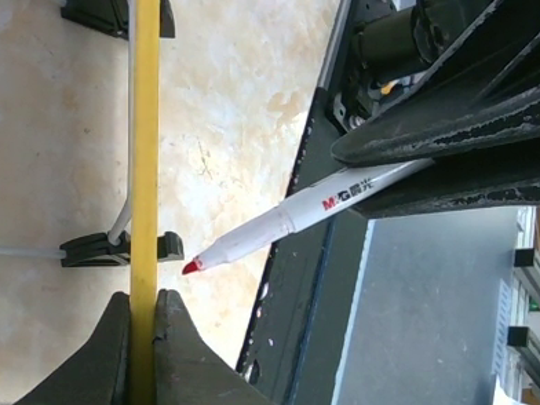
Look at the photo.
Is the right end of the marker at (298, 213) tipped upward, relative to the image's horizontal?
Yep
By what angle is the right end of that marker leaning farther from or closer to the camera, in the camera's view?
6 degrees farther from the camera
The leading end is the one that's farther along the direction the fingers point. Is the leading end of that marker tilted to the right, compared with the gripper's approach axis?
Yep
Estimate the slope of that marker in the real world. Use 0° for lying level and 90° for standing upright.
48 degrees
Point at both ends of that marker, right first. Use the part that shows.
(426, 151) and (182, 270)
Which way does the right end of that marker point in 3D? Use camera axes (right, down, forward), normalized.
x=0.89, y=-0.45, z=0.07
